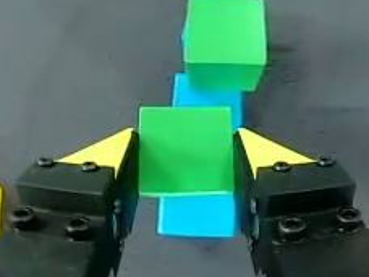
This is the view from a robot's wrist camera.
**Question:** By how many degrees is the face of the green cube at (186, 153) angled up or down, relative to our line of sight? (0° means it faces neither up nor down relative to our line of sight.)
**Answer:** up by 9°

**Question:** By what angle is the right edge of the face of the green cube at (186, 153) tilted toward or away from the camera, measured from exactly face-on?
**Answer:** 0°

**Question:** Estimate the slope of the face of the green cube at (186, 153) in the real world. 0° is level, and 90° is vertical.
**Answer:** 3°

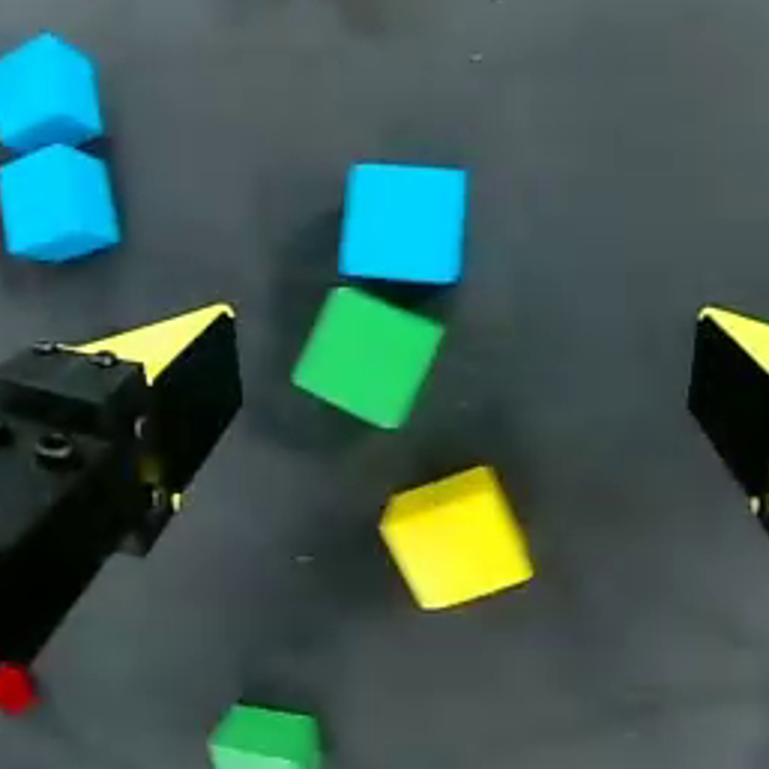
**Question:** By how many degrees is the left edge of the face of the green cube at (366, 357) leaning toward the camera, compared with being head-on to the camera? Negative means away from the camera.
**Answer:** -9

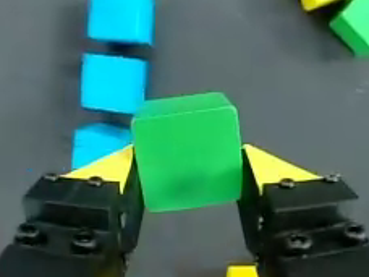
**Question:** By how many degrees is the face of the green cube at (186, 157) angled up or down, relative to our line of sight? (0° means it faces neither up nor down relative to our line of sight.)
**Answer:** down by 17°

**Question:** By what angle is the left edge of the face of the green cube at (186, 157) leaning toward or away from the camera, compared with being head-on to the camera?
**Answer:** toward the camera by 2°

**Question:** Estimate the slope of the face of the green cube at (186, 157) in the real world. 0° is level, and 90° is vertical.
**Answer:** 10°

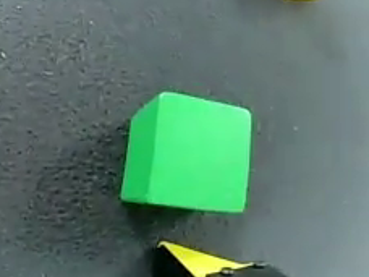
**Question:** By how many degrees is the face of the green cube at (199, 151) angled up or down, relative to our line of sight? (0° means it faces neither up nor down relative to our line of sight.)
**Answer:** up by 8°

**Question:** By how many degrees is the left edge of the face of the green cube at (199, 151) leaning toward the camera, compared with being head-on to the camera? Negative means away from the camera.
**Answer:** 26

